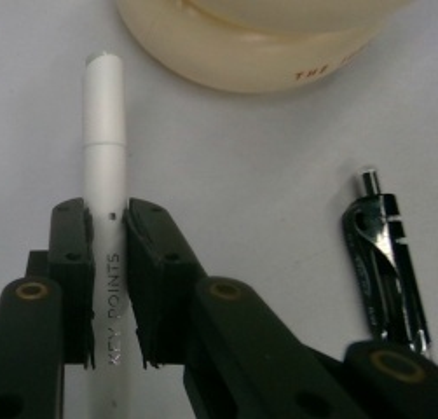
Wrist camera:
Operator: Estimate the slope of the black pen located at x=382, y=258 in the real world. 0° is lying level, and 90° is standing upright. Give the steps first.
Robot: Ends: lower x=404, y=353; upper x=363, y=170
Axis, upper to lower (right, down, forward): [0.12, 0.97, -0.19]
Up: [0.36, -0.22, -0.91]
Result: 0°.
